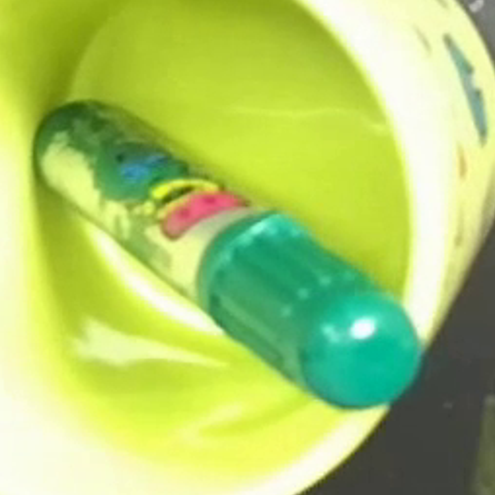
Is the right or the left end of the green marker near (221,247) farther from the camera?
Left.

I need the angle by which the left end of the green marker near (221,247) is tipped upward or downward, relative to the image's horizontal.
38° up.

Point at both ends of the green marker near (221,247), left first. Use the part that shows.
(49,113) and (405,389)

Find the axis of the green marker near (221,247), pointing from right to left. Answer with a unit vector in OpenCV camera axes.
(-0.40, -0.31, 0.86)

